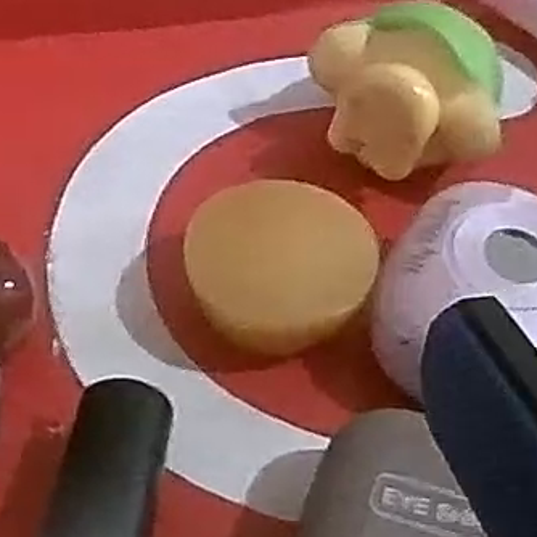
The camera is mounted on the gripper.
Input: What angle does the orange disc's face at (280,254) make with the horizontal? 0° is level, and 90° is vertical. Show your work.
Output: Normal (right, down, forward): x=0.11, y=-0.59, z=-0.80
Up: x=0.11, y=-0.67, z=-0.73
Result: 6°
